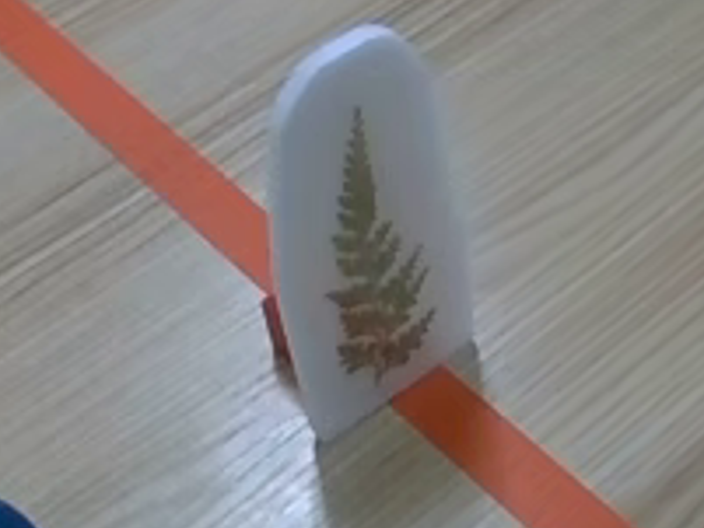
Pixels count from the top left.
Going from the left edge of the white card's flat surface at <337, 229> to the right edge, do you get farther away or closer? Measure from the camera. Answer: farther away
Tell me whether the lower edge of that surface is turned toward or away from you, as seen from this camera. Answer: away from me
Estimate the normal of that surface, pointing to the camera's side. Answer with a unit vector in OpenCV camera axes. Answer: [0.56, 0.49, -0.67]
